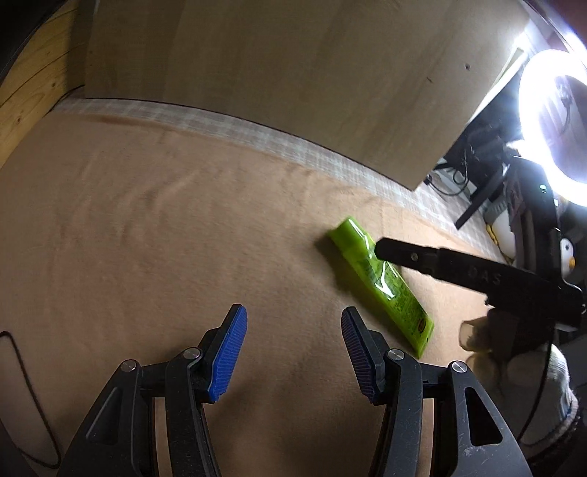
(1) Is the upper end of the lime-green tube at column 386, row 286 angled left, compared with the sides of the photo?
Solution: yes
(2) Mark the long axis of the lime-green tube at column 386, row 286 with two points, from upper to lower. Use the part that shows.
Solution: column 337, row 225 and column 432, row 348
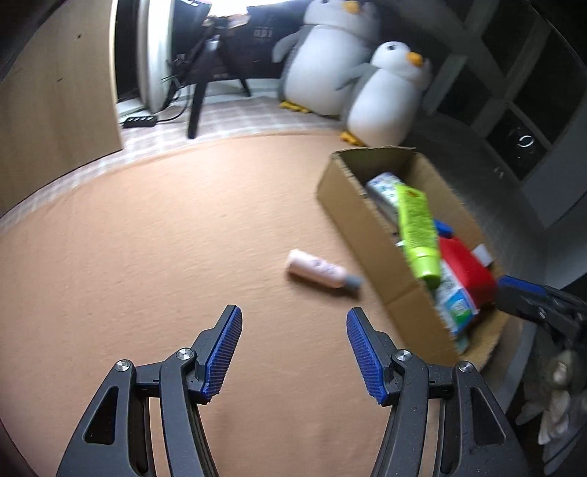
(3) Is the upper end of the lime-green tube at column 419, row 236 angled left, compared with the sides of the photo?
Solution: yes
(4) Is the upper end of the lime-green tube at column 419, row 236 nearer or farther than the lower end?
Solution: farther
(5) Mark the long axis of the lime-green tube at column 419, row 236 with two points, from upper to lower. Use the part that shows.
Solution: column 406, row 182 and column 428, row 290
